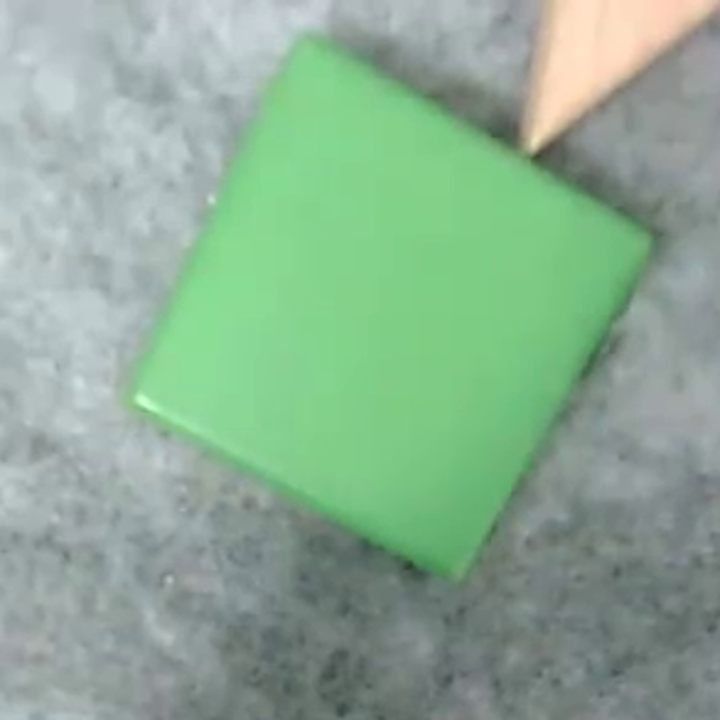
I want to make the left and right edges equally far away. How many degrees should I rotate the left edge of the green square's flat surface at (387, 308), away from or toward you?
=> turn it away from me by 5 degrees
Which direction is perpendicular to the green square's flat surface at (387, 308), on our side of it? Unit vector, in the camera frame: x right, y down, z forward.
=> (0.06, 0.07, -1.00)
